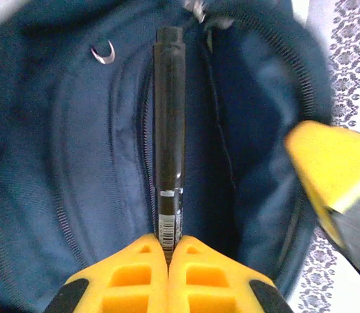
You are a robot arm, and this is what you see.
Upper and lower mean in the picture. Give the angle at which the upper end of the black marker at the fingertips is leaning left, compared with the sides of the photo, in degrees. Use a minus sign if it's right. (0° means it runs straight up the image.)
-1
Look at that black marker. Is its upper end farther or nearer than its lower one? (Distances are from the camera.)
nearer
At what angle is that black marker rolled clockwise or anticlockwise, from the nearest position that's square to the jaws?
0 degrees
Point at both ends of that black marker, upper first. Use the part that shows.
x=171, y=26 and x=168, y=263
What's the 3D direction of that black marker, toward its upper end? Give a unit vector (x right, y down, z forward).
[0.02, -0.96, -0.27]
